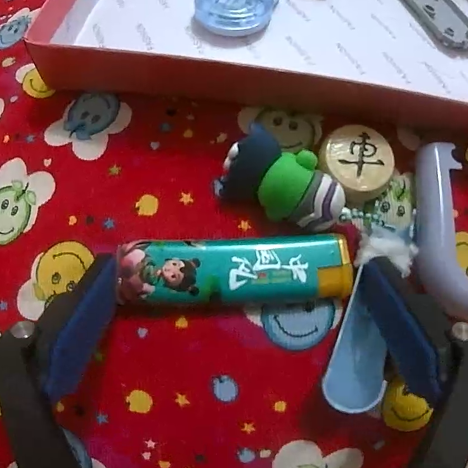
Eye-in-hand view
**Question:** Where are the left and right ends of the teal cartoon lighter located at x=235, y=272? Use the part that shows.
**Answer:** x=117, y=273 and x=352, y=263

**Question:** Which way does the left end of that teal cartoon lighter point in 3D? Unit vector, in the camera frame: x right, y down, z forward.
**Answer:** x=-1.00, y=0.04, z=-0.02

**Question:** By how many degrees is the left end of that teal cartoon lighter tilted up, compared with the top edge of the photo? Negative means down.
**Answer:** -2

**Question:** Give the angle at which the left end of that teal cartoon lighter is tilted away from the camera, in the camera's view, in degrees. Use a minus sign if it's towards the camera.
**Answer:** -1

